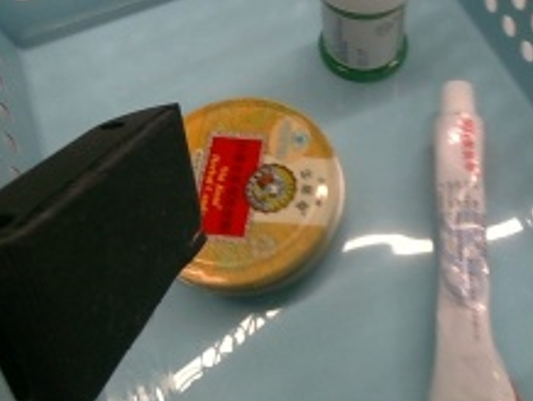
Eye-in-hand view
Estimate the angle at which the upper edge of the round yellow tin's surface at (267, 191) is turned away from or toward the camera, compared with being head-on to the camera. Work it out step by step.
Normal (right, down, forward): x=-0.21, y=-0.37, z=-0.90
Result: 23° away from the camera

